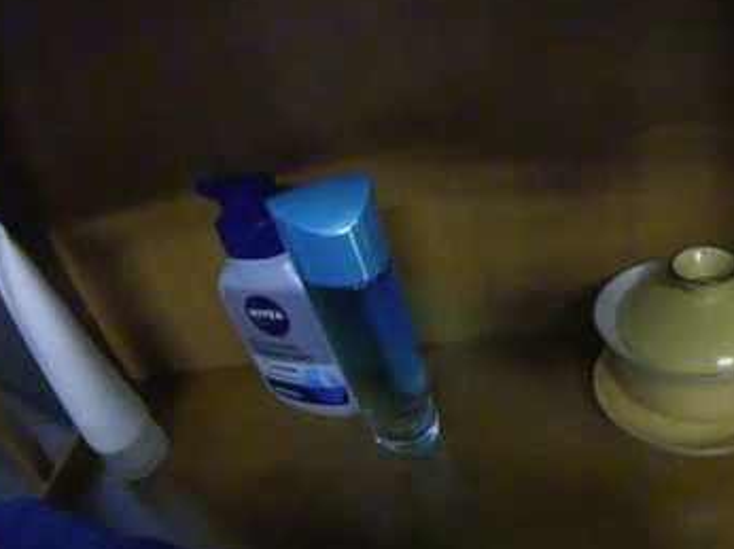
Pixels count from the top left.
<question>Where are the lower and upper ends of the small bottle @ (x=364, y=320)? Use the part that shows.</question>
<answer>(x=418, y=456) and (x=315, y=183)</answer>
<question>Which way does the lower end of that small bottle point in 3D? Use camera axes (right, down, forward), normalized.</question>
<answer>x=0.25, y=0.80, z=0.54</answer>
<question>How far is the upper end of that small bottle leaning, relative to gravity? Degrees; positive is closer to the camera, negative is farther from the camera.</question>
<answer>4</answer>
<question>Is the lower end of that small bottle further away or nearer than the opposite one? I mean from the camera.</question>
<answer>further away</answer>
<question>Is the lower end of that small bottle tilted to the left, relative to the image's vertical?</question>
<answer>no</answer>
